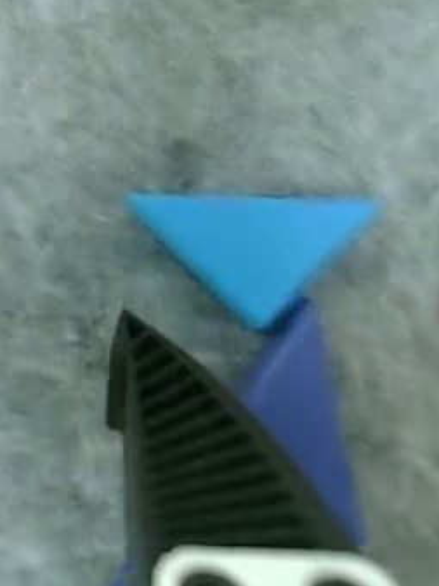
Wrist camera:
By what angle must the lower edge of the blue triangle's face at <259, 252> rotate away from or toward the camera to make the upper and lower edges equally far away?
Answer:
turn it 7 deg away from the camera
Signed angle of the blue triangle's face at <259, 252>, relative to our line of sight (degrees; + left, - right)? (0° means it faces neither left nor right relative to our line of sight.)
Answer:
-16
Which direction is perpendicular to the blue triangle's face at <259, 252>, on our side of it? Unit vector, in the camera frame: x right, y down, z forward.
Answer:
(0.24, -0.07, -0.97)
